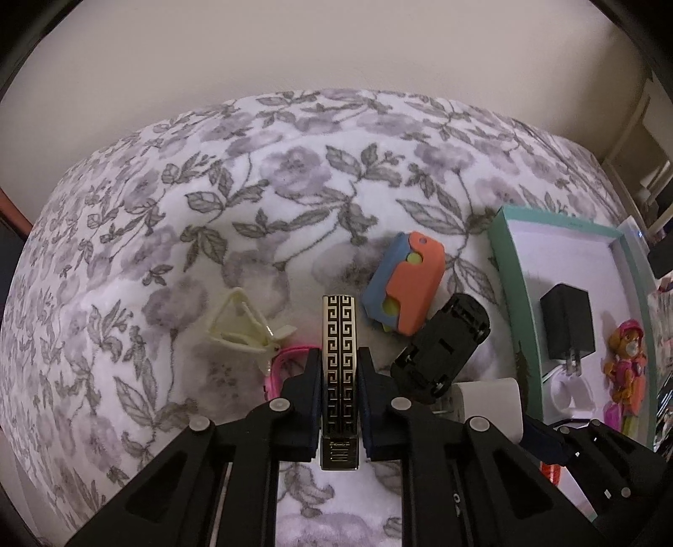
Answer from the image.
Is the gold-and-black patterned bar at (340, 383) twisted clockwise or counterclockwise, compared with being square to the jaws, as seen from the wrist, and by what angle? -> 1 degree clockwise.
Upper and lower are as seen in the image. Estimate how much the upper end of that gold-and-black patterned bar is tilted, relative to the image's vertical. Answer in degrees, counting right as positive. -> 1
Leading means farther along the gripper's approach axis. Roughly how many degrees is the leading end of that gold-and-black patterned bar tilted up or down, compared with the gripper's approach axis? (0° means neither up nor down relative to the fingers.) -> 56 degrees up.
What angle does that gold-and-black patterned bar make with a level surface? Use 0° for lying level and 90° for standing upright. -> 4 degrees.
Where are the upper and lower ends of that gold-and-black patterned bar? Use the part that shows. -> (340, 294) and (339, 470)
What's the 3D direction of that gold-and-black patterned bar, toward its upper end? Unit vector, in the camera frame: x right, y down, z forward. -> (0.01, -0.93, 0.37)
